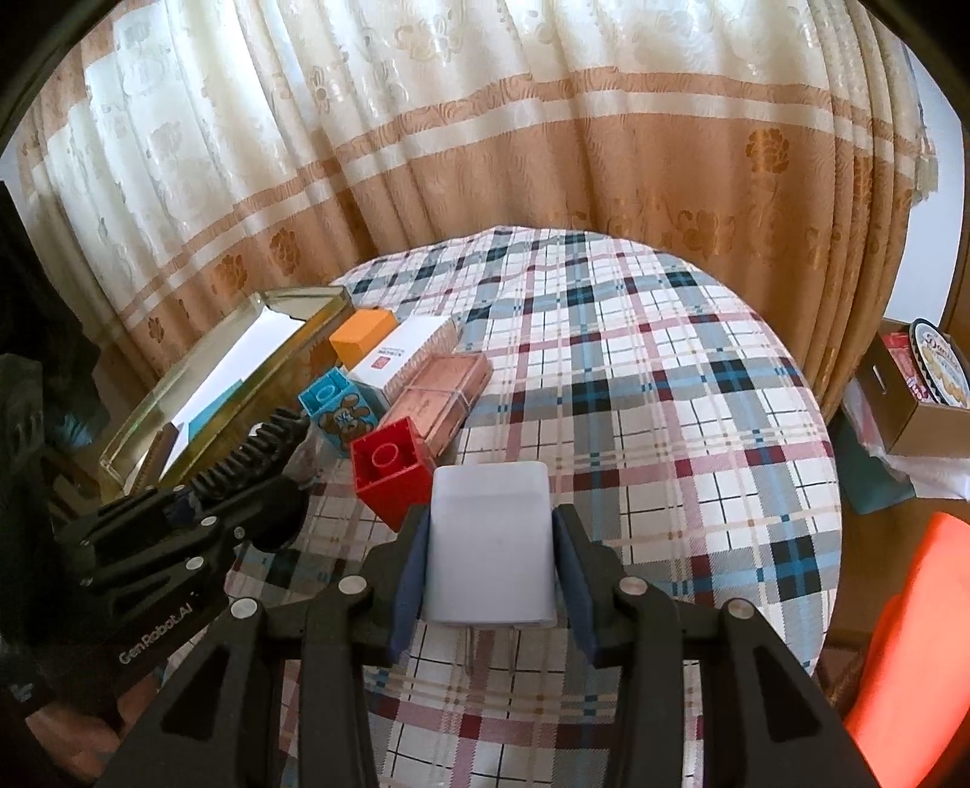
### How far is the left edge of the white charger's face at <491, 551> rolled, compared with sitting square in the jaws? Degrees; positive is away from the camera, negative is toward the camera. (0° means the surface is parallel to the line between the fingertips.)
7

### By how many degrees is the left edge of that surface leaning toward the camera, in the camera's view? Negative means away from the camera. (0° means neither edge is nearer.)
-6

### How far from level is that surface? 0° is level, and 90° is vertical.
15 deg

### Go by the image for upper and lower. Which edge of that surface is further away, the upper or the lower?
The upper edge

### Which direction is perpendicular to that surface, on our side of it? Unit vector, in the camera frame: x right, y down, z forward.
(-0.12, -0.63, -0.77)

